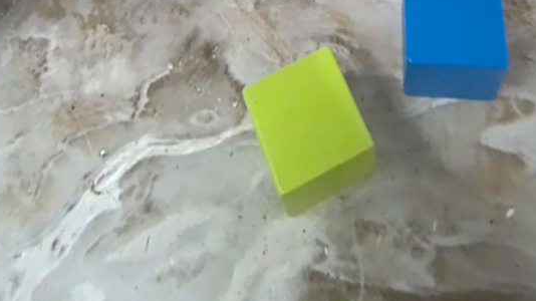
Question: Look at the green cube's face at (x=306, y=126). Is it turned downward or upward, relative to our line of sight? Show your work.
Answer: Normal (right, down, forward): (-0.12, -0.23, -0.97)
Result: Up

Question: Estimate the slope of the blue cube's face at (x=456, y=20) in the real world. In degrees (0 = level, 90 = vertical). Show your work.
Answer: Normal (right, down, forward): (-0.11, -0.22, -0.97)
Up: (-0.12, -0.24, -0.96)
Result: 1 deg

